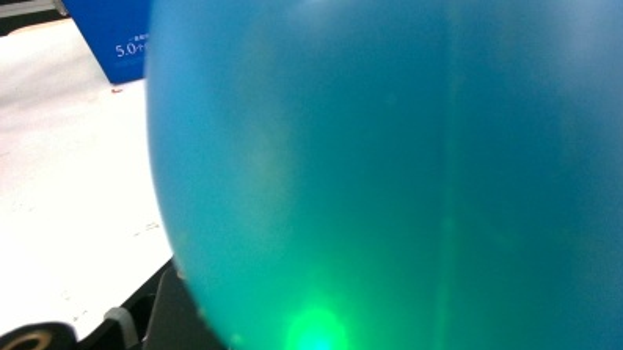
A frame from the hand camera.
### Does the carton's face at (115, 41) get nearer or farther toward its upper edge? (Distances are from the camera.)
nearer

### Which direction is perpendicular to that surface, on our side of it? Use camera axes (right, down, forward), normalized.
x=0.36, y=0.62, z=-0.69

